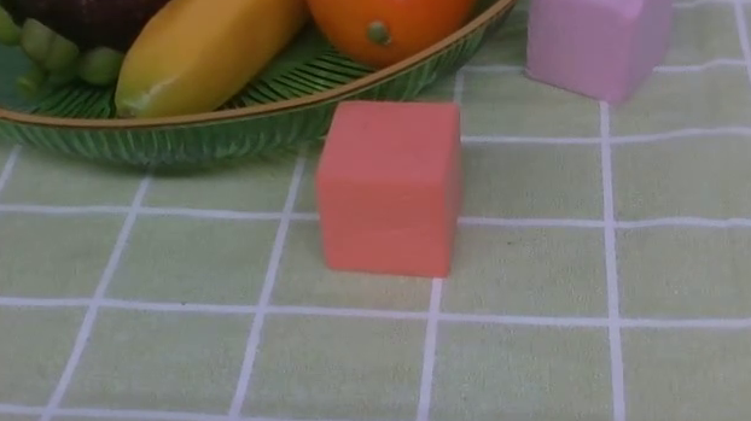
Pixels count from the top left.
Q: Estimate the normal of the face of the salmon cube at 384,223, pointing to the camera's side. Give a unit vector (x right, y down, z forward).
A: x=-0.15, y=0.66, z=-0.73
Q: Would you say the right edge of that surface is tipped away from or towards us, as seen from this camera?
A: Towards.
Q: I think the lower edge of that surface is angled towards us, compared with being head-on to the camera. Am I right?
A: No.
